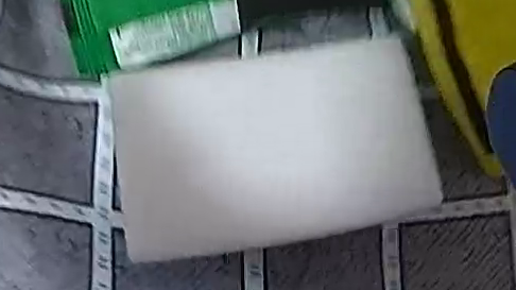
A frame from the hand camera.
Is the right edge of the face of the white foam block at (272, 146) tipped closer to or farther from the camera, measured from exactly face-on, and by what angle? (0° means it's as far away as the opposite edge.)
Farther by 3 degrees
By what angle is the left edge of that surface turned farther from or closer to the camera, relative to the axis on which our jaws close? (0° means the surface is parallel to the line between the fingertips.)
Farther by 3 degrees
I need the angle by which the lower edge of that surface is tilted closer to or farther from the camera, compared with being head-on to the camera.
Closer by 2 degrees
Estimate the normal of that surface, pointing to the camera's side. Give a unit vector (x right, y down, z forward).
(0.03, -0.04, -1.00)
